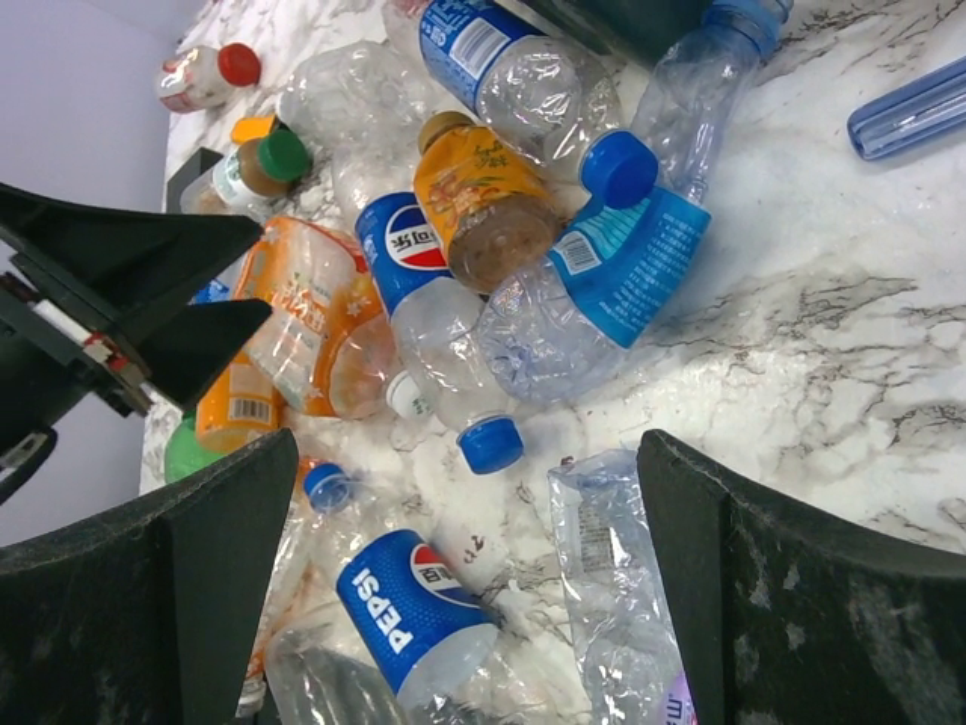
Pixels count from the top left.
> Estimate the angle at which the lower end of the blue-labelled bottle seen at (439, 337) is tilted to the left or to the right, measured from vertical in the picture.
To the right by 24°
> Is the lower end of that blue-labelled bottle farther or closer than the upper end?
Closer
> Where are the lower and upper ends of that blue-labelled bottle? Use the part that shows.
(498, 470) and (378, 198)
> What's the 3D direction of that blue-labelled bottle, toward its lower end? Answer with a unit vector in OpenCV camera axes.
x=0.40, y=0.89, z=-0.20
